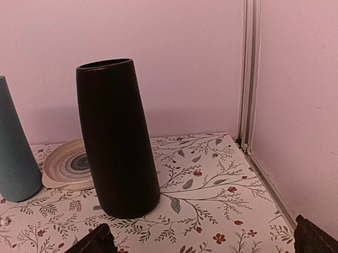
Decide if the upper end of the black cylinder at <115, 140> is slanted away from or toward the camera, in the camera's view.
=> Toward the camera.
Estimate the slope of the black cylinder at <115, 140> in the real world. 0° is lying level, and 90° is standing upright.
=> 87 deg.
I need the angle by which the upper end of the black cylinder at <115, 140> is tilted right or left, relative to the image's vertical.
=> Left by 10 deg.
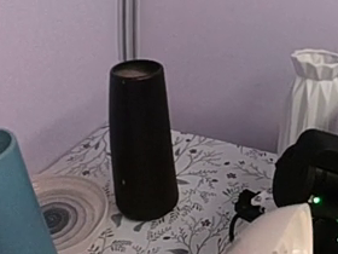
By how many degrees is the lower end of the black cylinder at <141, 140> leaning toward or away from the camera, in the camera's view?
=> Away from the camera by 27 deg.
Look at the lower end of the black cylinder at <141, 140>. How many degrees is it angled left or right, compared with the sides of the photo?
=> Right by 5 deg.
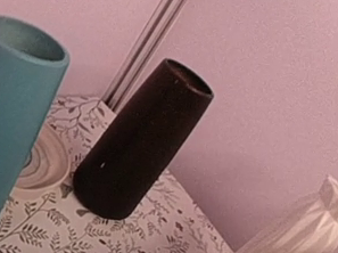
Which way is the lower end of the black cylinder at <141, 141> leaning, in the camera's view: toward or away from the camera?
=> Away from the camera.
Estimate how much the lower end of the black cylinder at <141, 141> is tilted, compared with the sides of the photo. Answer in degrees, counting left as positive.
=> 37
